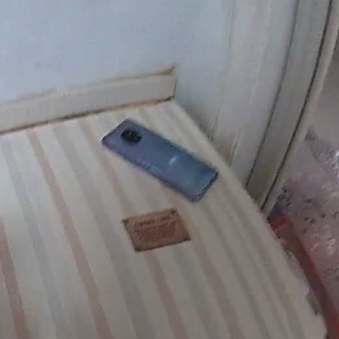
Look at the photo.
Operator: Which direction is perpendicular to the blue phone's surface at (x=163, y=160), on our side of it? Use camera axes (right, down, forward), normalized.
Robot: [0.16, -0.68, -0.71]
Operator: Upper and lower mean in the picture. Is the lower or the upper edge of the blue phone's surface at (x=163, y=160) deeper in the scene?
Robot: upper
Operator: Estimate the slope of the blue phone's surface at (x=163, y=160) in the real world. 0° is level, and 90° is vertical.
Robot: 2 degrees
